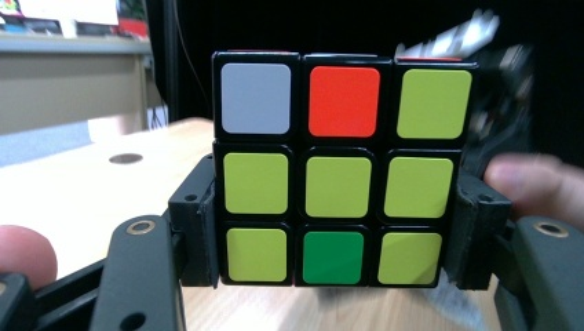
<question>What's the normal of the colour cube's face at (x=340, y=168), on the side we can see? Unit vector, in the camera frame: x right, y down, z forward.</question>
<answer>(-0.03, 0.26, -0.97)</answer>
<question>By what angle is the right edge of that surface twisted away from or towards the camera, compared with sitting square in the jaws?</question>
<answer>towards by 2 degrees</answer>
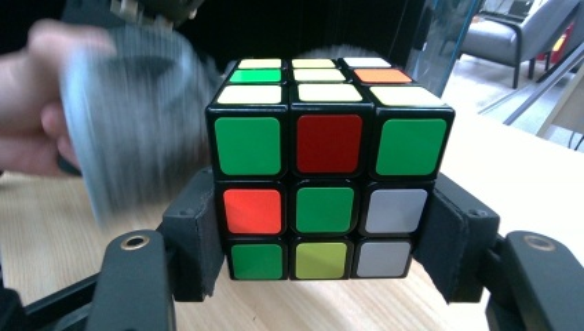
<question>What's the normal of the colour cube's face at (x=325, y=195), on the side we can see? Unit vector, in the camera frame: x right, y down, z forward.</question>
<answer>(0.03, 0.48, -0.88)</answer>
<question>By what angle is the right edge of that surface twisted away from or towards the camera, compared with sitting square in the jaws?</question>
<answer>away by 1 degree</answer>
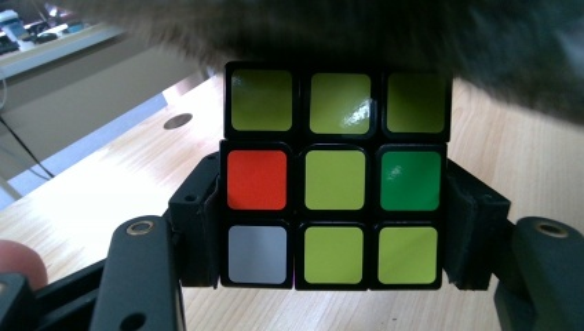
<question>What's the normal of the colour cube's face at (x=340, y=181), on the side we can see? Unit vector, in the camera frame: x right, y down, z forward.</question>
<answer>(-0.03, 0.05, -1.00)</answer>
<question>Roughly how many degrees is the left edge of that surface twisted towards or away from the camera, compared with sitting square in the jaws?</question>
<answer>away by 2 degrees</answer>
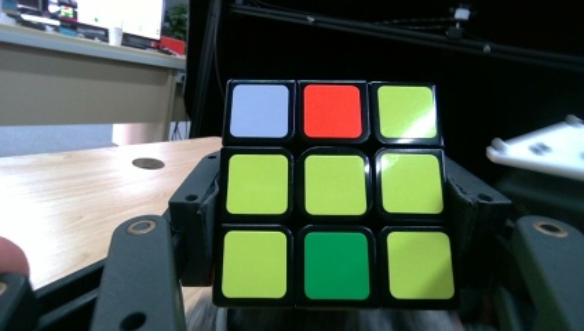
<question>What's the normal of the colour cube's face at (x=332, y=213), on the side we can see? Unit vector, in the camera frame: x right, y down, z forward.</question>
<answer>(-0.09, -0.23, -0.97)</answer>
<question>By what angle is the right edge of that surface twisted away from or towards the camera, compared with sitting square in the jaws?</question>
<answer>towards by 5 degrees</answer>
